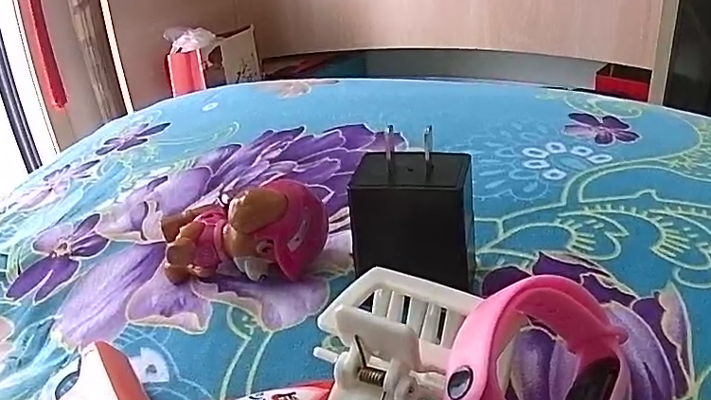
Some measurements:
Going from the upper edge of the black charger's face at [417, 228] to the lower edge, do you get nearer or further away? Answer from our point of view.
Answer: Further away.
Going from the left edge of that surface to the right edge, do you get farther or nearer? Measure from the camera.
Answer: Nearer.
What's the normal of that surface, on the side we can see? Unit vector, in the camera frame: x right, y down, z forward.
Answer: x=-0.24, y=0.46, z=-0.85
